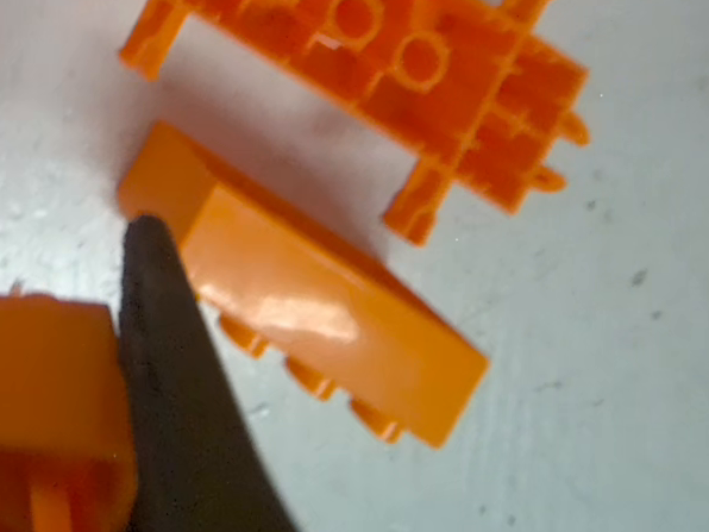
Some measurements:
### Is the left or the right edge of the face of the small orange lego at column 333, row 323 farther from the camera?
Right

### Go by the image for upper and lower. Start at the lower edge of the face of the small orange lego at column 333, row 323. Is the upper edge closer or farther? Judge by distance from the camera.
Closer

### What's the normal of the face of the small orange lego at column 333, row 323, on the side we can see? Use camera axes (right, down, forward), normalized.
x=0.46, y=0.45, z=-0.77

